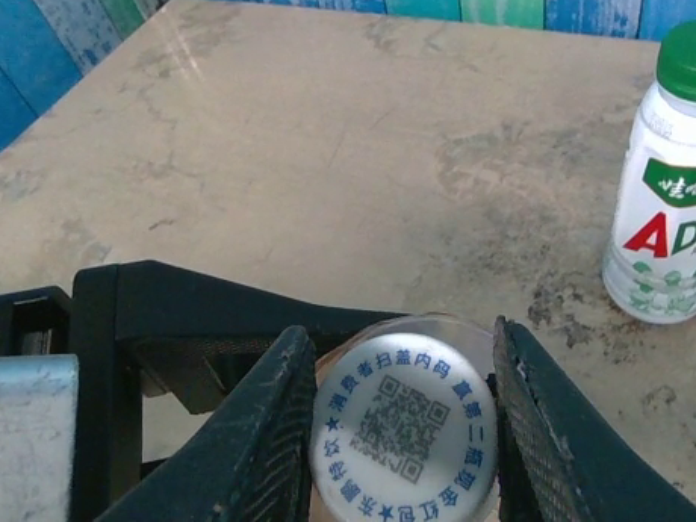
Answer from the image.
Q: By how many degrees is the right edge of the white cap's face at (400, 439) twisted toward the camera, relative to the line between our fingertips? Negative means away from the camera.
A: 2
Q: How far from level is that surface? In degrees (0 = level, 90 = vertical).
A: 13 degrees.
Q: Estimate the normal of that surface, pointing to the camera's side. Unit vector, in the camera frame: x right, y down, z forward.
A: [-0.13, -0.38, -0.91]
